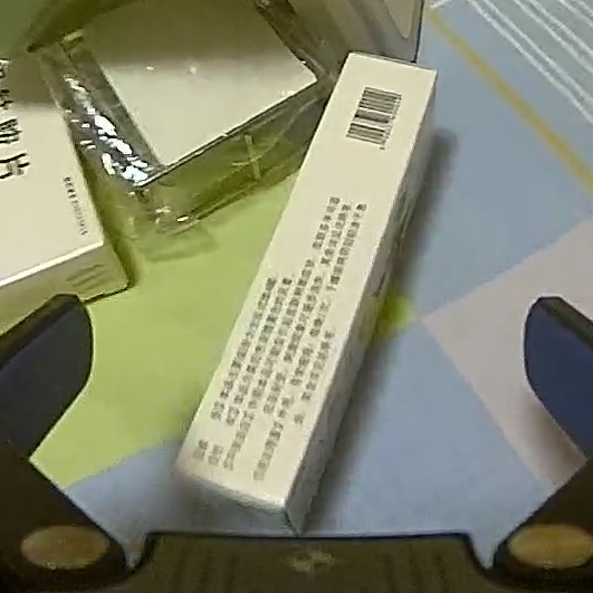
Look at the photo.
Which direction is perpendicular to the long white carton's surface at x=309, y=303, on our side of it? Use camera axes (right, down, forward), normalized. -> (-0.09, -0.43, -0.90)
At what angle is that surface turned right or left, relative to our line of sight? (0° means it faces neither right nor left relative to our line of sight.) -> 5 degrees left
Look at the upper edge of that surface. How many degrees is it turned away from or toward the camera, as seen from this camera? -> 25 degrees away
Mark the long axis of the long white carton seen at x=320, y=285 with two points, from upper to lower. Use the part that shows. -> x=399, y=57 and x=238, y=510
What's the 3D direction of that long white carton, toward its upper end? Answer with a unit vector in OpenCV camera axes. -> (0.32, -0.87, 0.38)
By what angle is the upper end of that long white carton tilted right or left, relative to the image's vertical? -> 20 degrees right
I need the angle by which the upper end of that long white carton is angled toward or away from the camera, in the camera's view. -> 25 degrees away
